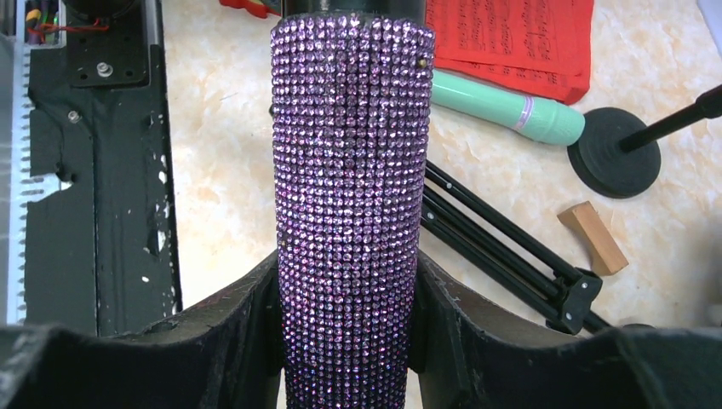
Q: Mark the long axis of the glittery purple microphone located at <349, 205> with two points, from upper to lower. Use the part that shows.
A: <348, 0> and <350, 408>
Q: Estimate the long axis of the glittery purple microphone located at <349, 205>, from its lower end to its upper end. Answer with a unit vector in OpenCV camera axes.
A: x=0.00, y=-0.97, z=-0.23
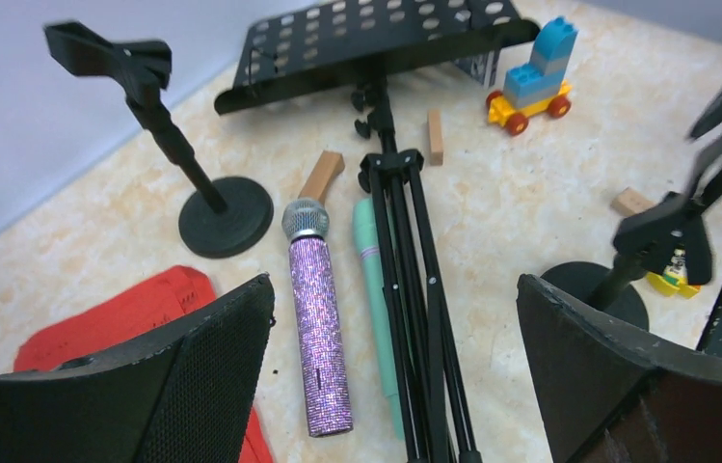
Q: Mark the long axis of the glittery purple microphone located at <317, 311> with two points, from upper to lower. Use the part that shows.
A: <302, 198> and <333, 434>
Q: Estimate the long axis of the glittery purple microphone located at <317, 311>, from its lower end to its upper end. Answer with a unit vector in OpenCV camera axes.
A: x=-0.17, y=-0.85, z=0.49
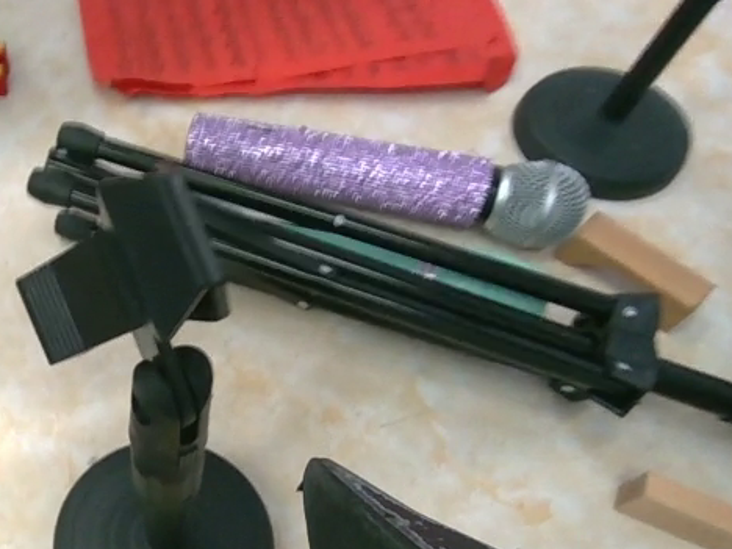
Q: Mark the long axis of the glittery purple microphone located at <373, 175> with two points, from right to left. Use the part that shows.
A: <583, 218> and <187, 138>
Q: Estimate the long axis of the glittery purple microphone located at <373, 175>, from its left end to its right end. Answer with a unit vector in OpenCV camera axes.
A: x=0.97, y=0.25, z=0.09
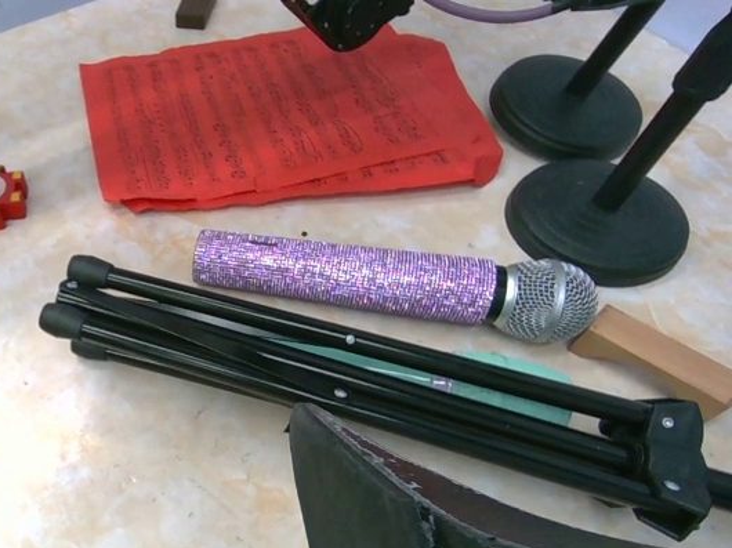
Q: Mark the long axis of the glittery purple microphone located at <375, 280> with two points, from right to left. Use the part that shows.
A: <596, 311> and <194, 255>
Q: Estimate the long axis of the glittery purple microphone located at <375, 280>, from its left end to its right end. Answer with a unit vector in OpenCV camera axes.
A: x=0.98, y=0.16, z=0.07
